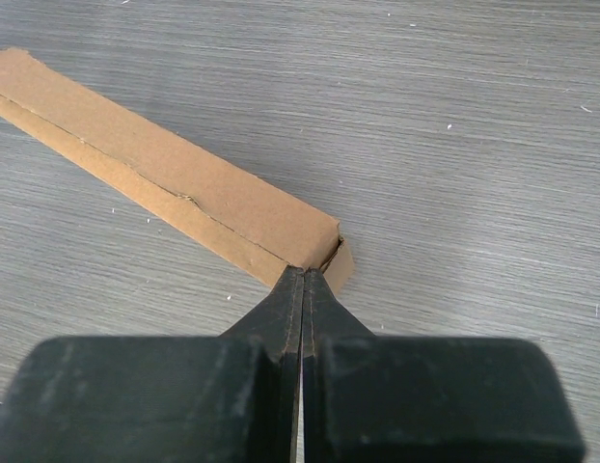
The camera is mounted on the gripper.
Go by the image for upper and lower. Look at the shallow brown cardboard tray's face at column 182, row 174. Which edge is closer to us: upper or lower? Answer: Lower
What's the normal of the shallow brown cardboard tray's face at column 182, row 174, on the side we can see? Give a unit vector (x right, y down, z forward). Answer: (0.06, -0.54, -0.84)
